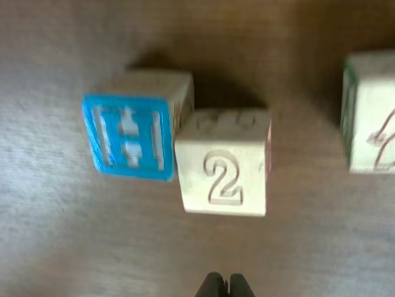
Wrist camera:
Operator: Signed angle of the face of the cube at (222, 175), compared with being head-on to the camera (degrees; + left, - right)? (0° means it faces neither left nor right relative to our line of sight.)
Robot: 11
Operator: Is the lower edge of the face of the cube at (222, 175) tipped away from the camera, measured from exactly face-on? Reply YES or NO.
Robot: YES
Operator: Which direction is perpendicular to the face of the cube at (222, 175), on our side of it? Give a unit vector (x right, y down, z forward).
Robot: [-0.22, 0.50, -0.84]
